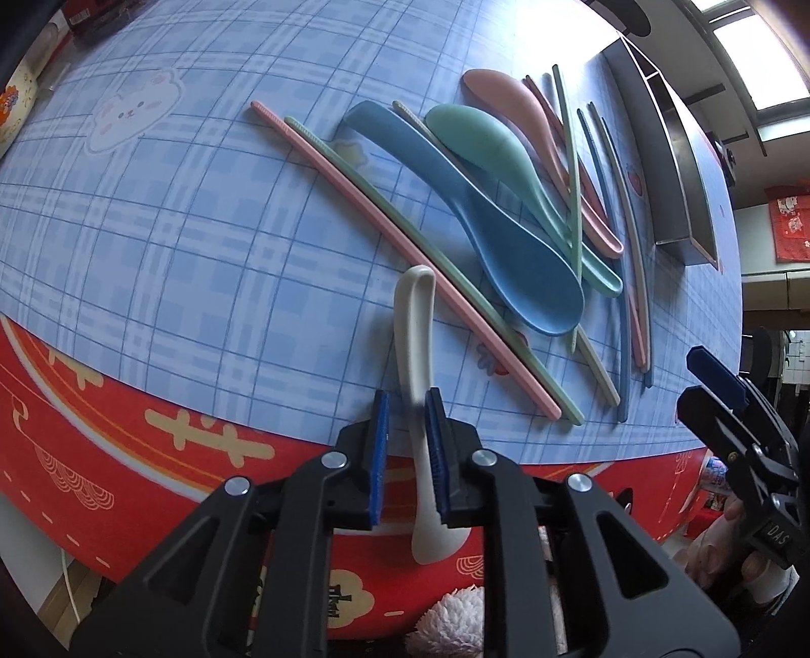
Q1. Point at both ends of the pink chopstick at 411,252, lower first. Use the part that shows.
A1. 558,419 and 251,101

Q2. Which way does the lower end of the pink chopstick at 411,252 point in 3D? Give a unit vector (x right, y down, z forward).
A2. x=0.69, y=0.69, z=0.21

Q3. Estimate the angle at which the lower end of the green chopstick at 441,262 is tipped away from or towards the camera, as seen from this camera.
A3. 14° away

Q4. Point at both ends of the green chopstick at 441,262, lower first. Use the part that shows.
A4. 581,424 and 285,116

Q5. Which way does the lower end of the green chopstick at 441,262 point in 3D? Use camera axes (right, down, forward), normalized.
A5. x=0.70, y=0.68, z=0.21

